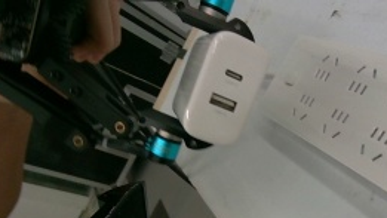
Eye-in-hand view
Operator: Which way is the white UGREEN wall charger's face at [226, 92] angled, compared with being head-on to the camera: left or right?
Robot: Right.
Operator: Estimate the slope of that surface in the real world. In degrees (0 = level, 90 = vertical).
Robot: 73°.
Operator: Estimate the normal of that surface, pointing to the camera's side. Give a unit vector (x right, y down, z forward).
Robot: x=0.10, y=0.18, z=-0.98
